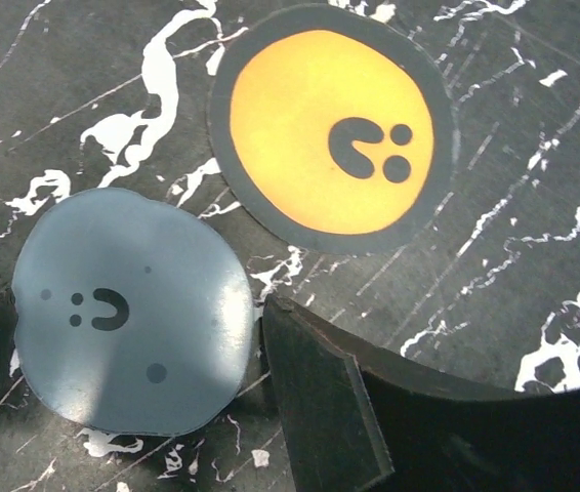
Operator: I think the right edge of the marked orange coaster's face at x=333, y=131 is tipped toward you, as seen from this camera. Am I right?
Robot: No
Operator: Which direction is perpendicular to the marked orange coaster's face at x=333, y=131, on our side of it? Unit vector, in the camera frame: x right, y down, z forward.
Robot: [0.24, -0.06, -0.97]
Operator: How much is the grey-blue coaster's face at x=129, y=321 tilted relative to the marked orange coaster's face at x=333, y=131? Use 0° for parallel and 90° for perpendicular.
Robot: 2°
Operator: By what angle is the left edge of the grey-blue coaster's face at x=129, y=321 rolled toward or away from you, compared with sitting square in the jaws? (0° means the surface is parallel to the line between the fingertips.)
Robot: Away by 3°
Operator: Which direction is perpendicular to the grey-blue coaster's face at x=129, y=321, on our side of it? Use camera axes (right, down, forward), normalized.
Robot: [0.24, -0.09, -0.97]
